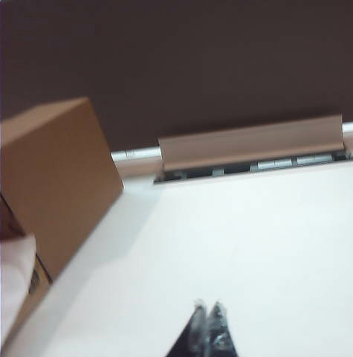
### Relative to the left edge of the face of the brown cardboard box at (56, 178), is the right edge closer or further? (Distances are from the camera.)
Further.

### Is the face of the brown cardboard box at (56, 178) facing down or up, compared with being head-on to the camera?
Up.

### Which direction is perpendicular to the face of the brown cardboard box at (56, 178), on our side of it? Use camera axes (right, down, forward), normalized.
x=0.94, y=-0.13, z=-0.32

